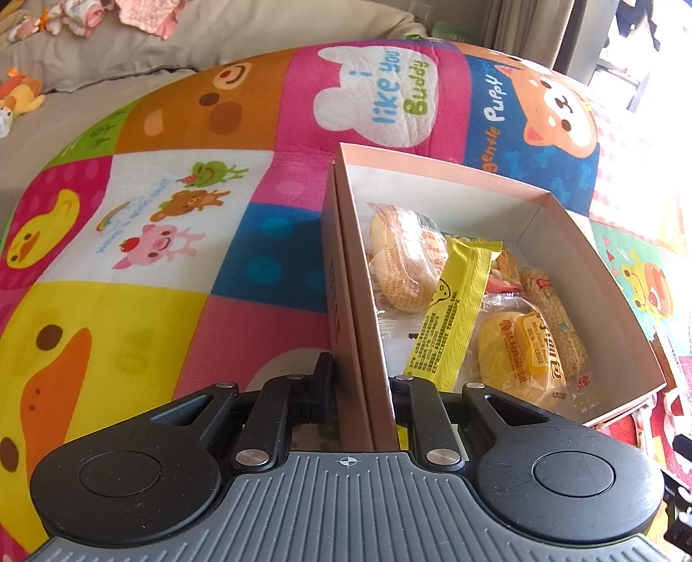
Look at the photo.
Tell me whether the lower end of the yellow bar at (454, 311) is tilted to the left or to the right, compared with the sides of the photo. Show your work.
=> Ends: lower (427, 386); upper (476, 234)
Result: left
